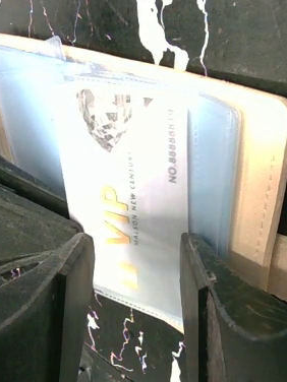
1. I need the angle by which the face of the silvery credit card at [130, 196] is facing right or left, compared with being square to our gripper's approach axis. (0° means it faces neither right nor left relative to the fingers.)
left by 37°
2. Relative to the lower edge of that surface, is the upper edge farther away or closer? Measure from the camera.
closer
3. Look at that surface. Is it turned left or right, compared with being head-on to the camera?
left
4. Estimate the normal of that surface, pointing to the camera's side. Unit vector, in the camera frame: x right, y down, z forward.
[-0.59, 0.40, -0.70]
